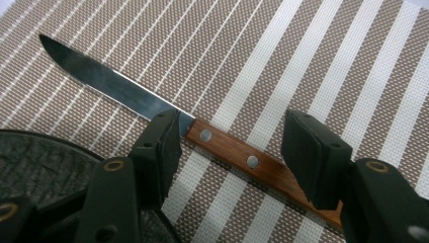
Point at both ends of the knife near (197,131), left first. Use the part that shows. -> (37,39) and (346,218)
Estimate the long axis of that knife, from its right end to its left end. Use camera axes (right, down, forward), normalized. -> (-0.86, -0.48, 0.16)
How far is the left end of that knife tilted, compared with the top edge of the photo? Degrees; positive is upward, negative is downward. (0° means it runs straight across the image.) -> 30
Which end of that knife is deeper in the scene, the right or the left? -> left
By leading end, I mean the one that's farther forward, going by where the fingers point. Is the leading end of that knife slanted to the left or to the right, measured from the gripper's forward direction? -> left
